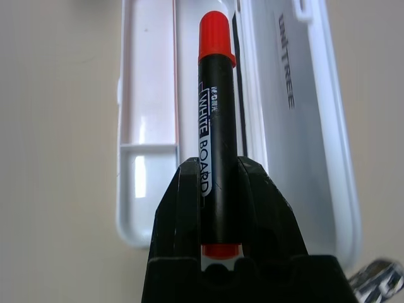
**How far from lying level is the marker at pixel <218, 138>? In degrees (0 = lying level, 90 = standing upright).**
4 deg.

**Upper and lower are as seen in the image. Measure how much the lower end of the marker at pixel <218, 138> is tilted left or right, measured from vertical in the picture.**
1 deg right.

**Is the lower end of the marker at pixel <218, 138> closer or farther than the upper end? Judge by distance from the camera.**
Closer.

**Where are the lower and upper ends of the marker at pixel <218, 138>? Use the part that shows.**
<220, 259> and <214, 11>

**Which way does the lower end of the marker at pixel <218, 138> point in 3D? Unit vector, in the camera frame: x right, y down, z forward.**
x=0.01, y=0.96, z=-0.27

